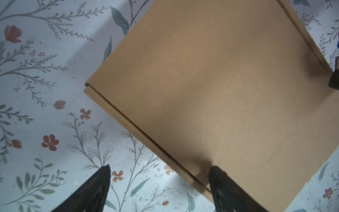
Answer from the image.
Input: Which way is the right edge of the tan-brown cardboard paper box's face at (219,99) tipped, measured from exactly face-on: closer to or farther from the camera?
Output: farther from the camera
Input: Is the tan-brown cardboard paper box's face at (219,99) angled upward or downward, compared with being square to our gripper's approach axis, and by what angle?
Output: upward by 25 degrees
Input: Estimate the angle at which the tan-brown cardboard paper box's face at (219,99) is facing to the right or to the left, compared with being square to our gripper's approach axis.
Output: to the right by 8 degrees
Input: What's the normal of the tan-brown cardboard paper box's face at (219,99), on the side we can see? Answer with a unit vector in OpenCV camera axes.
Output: (0.20, 0.04, -0.98)
